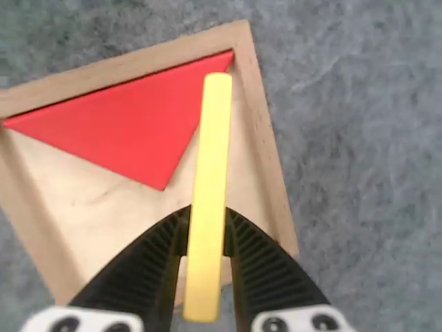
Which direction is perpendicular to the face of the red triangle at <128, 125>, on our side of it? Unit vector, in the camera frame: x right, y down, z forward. (0.23, 0.24, -0.94)
